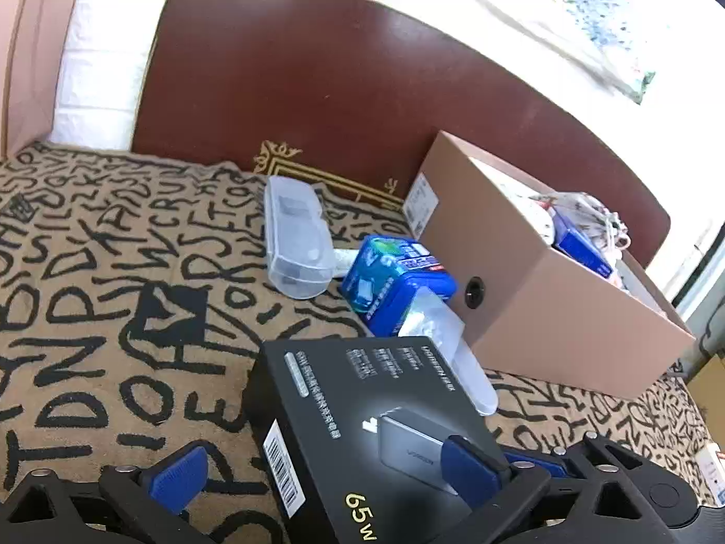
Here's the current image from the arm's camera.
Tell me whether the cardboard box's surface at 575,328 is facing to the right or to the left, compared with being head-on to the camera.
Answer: To the right.
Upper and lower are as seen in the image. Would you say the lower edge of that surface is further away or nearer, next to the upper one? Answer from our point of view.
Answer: Further away.
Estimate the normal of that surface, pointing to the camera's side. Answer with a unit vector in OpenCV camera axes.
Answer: (0.10, 0.61, -0.78)
